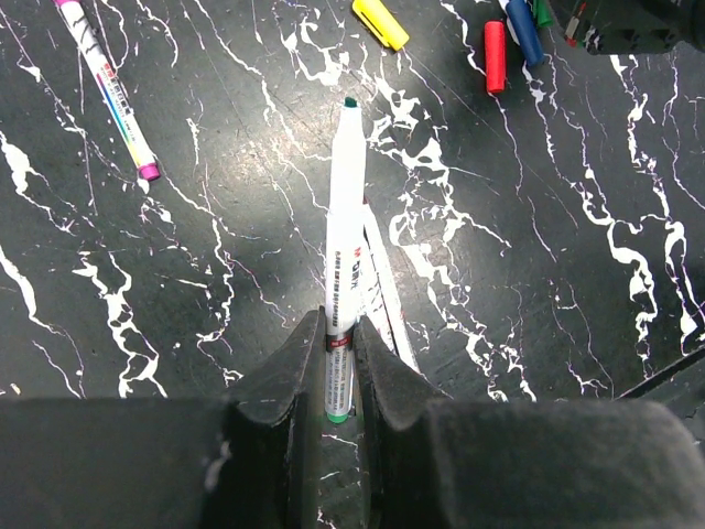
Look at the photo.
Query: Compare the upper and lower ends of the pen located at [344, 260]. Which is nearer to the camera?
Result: upper
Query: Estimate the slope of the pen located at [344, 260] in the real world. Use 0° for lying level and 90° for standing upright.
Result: 29°
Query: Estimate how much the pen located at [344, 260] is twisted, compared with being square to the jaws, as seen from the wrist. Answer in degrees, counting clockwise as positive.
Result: 2
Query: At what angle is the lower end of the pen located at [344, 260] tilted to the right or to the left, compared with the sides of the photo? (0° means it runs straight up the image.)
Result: left by 3°
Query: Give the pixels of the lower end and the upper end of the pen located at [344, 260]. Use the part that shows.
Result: [336, 422] and [352, 97]
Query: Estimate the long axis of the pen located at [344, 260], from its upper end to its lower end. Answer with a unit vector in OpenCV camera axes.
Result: x=-0.05, y=0.81, z=0.59
